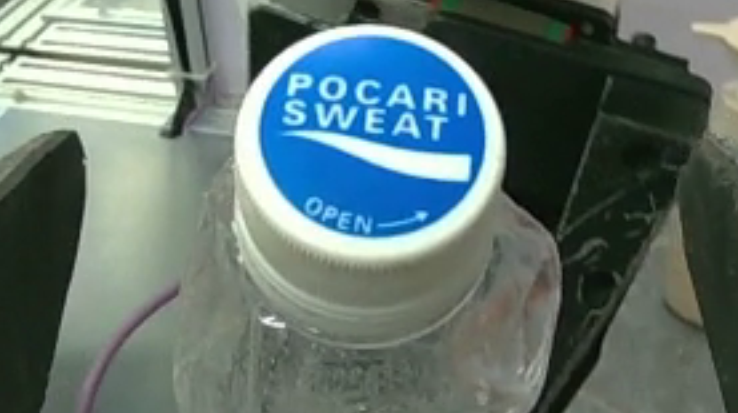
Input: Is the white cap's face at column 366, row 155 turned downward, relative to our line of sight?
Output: No
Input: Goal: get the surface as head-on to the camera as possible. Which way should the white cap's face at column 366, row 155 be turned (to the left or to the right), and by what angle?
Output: Turn it to the left by 1°
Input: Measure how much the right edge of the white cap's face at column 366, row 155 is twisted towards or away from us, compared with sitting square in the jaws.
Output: Away from us by 2°
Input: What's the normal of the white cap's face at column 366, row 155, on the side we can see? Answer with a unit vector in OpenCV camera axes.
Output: (0.02, -0.37, -0.93)
